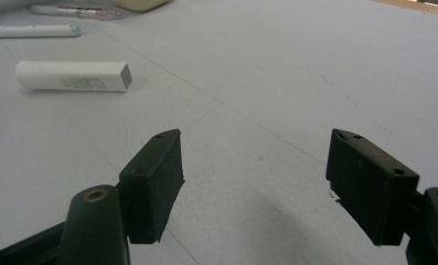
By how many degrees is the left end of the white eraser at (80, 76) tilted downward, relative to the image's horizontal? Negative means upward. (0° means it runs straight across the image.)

-2

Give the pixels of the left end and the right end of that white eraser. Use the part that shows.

(15, 74) and (131, 77)

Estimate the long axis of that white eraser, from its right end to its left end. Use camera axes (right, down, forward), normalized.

[-1.00, -0.03, 0.05]

